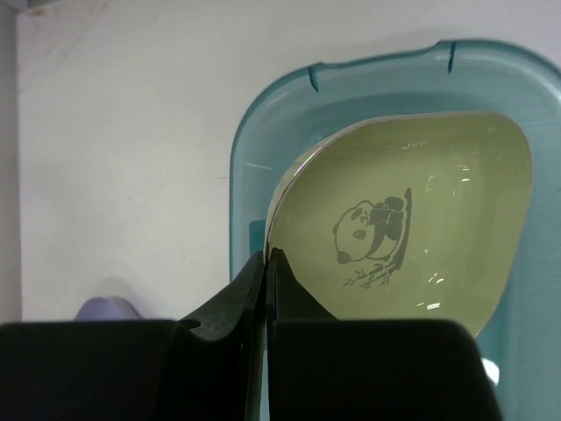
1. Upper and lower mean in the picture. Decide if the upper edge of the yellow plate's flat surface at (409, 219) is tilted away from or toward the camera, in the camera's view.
toward
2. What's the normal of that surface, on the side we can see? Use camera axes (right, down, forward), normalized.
(0.04, 0.23, -0.97)
